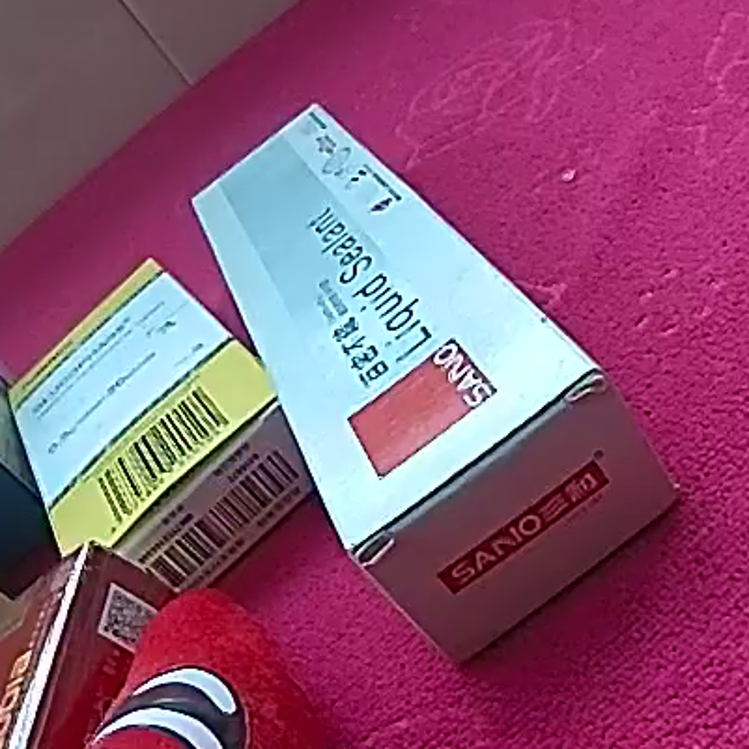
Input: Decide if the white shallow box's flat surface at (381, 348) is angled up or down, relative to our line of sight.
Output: Up
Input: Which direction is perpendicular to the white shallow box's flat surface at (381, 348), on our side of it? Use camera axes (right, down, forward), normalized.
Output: (-0.56, -0.67, -0.48)
